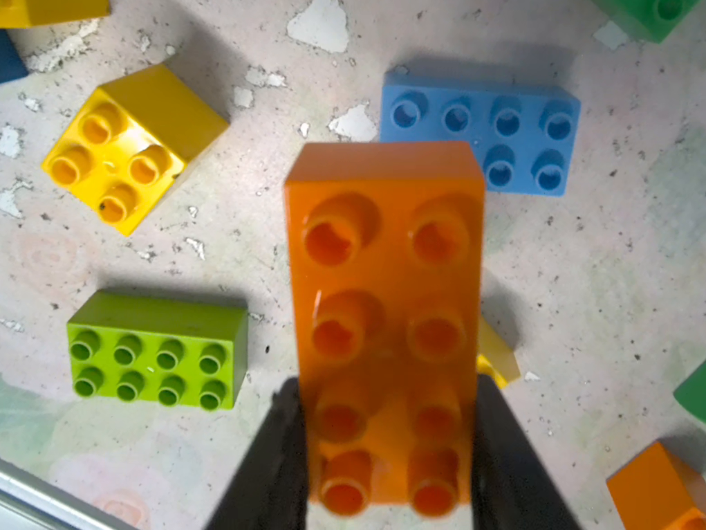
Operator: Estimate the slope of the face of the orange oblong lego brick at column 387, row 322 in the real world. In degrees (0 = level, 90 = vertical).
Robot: 3 degrees.
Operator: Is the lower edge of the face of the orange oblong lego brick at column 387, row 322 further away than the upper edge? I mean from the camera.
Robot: Yes.
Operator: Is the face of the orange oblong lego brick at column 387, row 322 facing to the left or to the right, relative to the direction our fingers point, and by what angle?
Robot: To the right by 2 degrees.
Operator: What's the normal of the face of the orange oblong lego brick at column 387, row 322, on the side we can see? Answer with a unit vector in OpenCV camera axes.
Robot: [-0.02, 0.50, -0.86]
